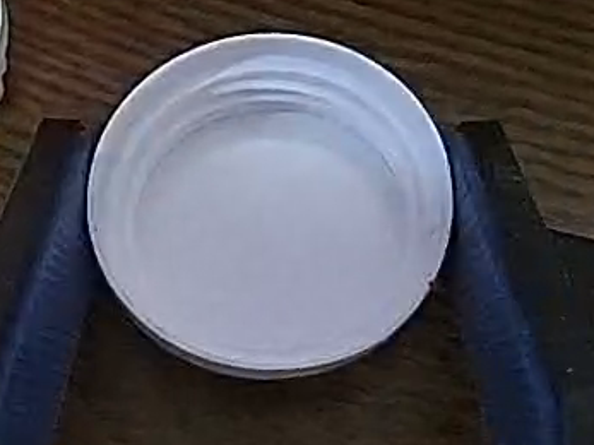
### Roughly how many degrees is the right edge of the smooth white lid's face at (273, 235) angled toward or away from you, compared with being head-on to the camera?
3° toward

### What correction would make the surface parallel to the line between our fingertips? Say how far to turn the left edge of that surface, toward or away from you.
turn it 3° toward me

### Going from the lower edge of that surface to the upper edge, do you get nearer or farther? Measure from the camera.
farther

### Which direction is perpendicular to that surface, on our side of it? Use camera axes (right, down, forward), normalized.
x=-0.02, y=-0.34, z=-0.94

